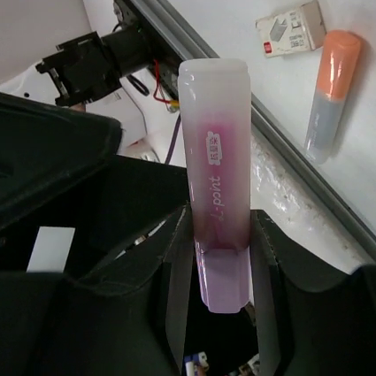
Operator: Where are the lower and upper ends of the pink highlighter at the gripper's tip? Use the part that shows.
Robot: (224, 313) and (217, 58)
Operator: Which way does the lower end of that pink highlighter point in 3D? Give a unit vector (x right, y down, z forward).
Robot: x=0.07, y=0.84, z=0.54
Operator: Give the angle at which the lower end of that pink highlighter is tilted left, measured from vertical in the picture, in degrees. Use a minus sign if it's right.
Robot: -2
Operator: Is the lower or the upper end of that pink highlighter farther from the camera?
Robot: Lower
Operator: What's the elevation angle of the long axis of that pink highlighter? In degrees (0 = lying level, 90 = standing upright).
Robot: 13 degrees
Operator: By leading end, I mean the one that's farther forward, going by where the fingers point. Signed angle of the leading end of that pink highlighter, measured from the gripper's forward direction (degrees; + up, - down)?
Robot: 70
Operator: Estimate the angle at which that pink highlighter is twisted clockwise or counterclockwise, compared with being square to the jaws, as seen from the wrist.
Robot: 0 degrees
